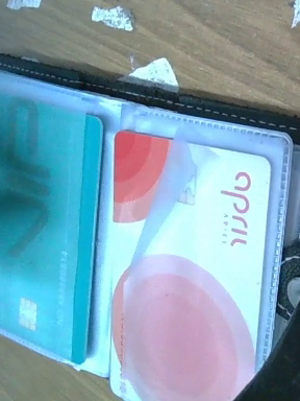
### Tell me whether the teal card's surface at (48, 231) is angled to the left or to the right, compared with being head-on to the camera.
to the left

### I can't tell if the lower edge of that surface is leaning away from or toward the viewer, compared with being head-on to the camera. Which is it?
away from the viewer

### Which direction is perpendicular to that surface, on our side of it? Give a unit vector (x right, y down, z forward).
[-0.74, 0.15, -0.65]

